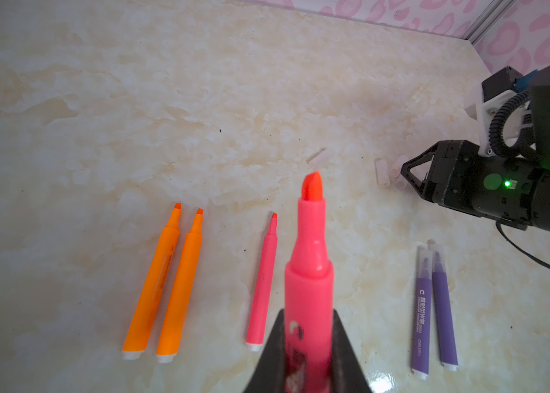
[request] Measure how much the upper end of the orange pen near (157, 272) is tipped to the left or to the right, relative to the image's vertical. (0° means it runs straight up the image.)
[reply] Right by 18°.
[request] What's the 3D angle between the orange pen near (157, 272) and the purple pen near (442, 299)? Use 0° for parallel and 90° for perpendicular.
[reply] 6°.
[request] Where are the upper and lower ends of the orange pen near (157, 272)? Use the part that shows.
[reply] (179, 203) and (130, 359)
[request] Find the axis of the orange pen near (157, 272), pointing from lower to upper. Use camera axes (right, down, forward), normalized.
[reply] x=0.12, y=-0.90, z=0.42
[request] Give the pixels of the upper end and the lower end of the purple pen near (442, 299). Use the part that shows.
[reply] (436, 240) and (450, 370)
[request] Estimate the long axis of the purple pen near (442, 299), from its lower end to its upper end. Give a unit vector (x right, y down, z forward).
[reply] x=0.22, y=-0.88, z=0.43
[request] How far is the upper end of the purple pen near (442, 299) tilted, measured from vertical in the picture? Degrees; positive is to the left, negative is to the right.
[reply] 6
